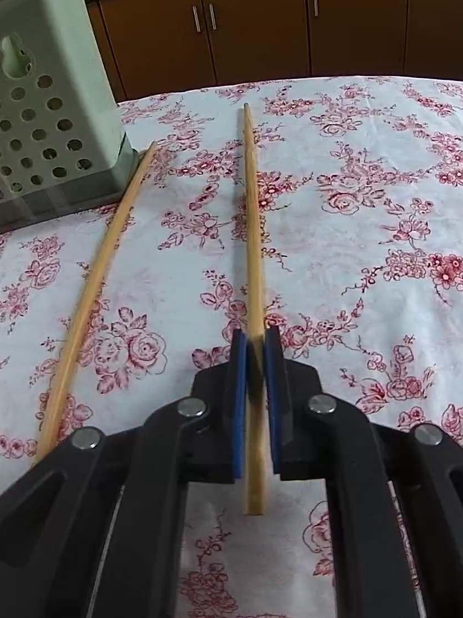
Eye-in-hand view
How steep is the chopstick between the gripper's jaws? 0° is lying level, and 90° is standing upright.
0°
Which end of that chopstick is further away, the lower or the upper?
The upper end
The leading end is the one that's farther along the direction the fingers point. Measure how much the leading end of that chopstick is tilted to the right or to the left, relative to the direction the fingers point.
2° to the left
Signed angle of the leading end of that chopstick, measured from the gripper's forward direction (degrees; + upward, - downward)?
35
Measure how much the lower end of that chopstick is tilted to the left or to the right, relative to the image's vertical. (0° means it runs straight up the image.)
1° to the right
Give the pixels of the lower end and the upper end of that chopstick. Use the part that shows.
(260, 515) and (250, 104)
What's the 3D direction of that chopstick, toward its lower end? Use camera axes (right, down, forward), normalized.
x=-0.02, y=0.86, z=-0.52
